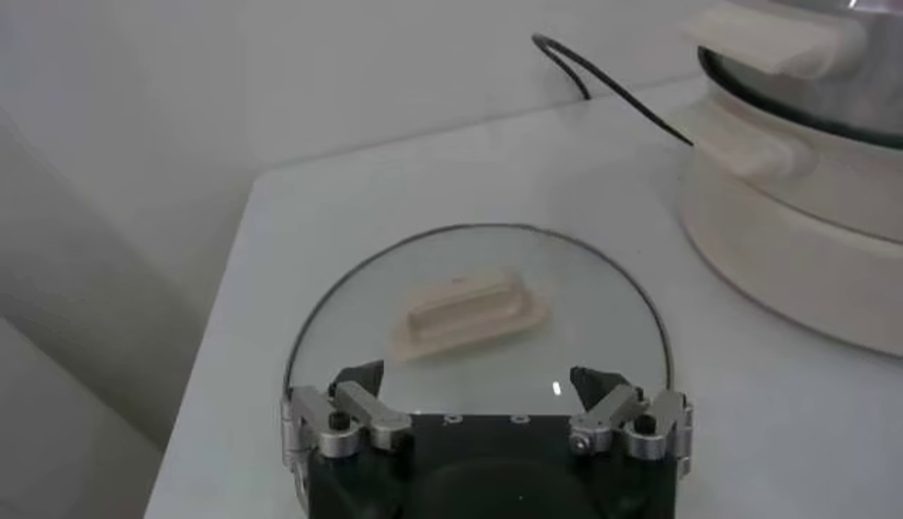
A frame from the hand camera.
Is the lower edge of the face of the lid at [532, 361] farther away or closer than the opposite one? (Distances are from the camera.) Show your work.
Normal (right, down, forward): x=-0.14, y=-0.71, z=-0.69
Result: closer
